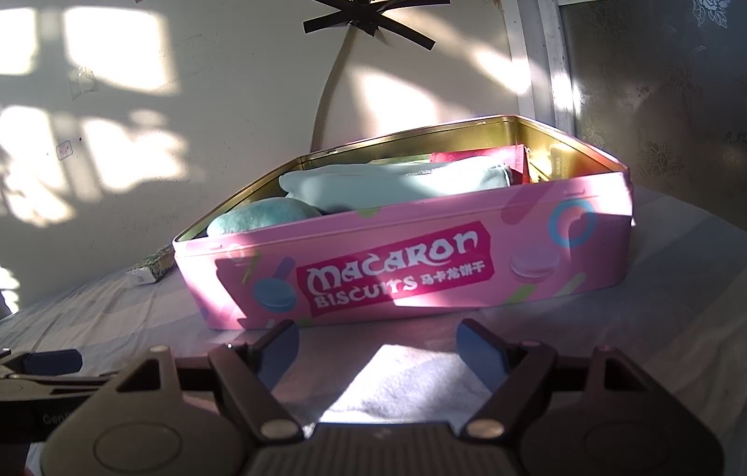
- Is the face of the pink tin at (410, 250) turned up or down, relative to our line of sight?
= Down
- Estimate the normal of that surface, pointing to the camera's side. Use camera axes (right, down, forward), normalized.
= x=-0.13, y=0.43, z=-0.90
